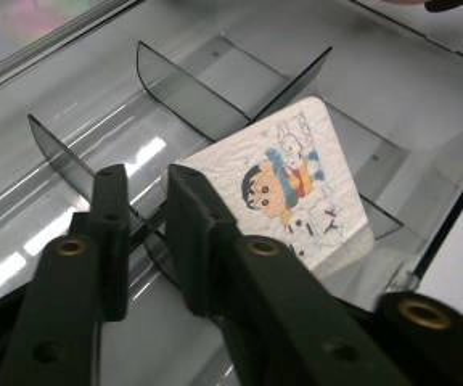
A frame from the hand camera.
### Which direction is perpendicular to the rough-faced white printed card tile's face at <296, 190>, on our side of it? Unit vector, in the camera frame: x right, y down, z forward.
[0.43, 0.05, -0.90]

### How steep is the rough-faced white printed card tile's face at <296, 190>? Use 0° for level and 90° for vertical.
31°

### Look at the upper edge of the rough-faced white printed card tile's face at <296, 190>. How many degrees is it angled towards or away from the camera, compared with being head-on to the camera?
towards the camera by 3°

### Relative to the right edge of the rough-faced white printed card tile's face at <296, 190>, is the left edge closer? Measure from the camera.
yes

